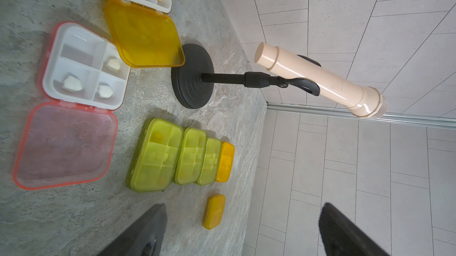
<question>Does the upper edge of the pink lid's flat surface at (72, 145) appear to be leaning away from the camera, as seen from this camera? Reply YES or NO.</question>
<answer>NO</answer>
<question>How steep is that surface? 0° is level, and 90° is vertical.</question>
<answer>7 deg.</answer>
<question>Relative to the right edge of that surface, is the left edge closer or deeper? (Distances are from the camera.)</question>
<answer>Closer.</answer>
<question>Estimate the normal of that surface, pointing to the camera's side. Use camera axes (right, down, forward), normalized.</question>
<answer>[0.83, 0.19, -0.53]</answer>
